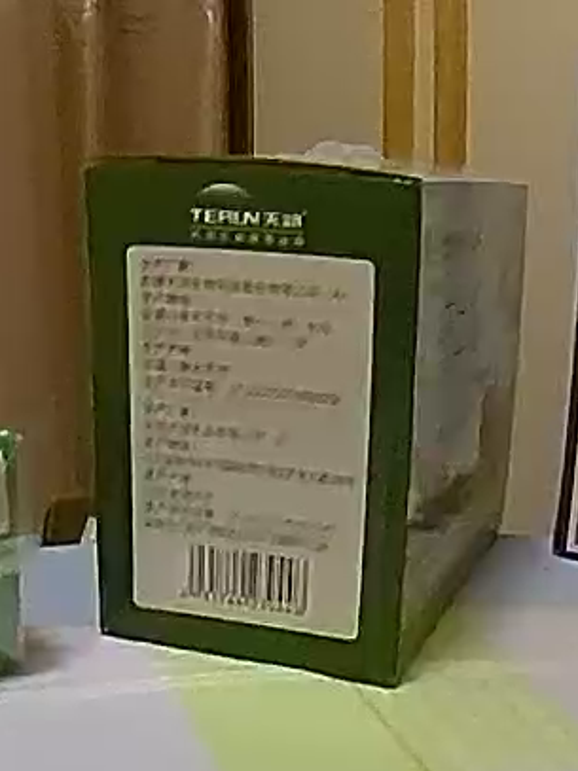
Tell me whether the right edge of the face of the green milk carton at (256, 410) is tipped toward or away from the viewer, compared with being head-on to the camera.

Toward.

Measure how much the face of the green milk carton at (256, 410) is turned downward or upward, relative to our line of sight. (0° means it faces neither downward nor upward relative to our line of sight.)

10° down.

